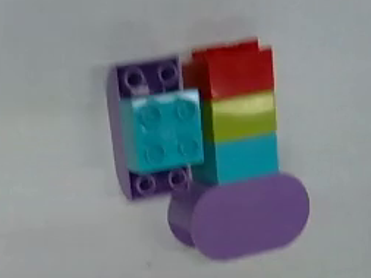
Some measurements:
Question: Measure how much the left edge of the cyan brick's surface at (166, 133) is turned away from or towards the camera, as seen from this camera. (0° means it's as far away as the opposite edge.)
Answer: 22 degrees towards

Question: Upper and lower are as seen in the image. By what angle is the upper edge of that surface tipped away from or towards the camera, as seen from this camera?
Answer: 4 degrees towards

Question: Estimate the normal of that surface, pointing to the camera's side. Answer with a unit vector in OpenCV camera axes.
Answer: x=0.40, y=0.07, z=-0.91

